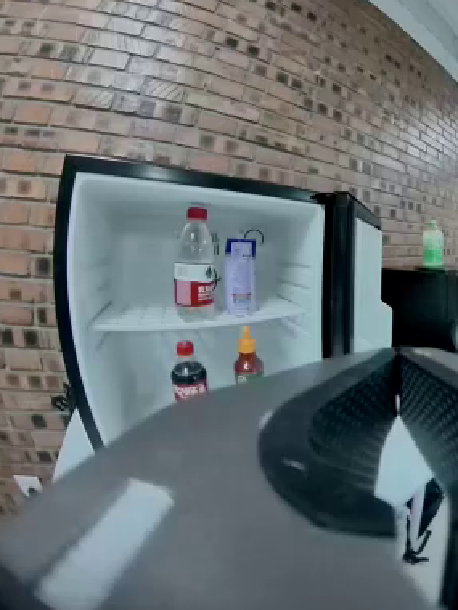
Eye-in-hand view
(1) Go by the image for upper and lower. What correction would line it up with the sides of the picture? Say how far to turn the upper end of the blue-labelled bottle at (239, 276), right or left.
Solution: Turn it right by 1 degree.
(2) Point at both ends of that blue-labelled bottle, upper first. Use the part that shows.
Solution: (240, 239) and (240, 313)
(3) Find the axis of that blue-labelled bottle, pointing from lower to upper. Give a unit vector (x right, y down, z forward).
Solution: (-0.05, -0.97, -0.22)
